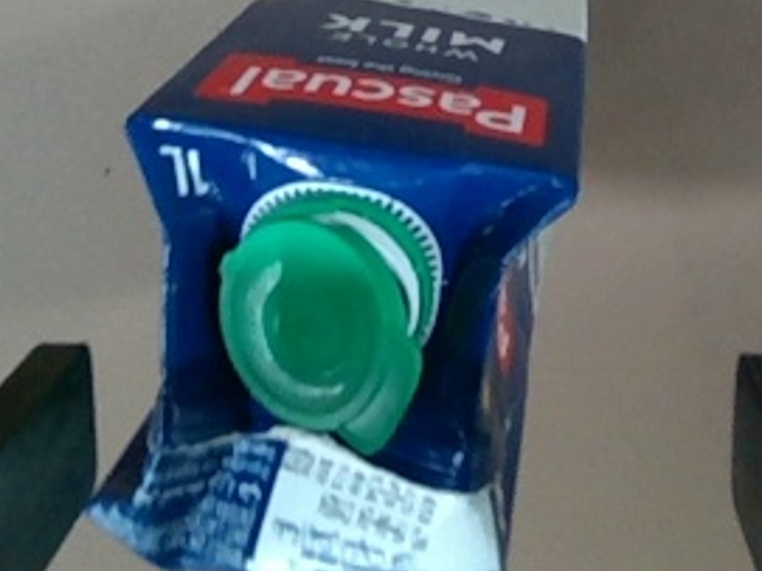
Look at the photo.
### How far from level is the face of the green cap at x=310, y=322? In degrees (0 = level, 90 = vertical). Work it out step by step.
Normal (right, down, forward): x=-0.23, y=0.34, z=-0.91
Up: x=-0.17, y=0.45, z=-0.88
Result: 8 deg

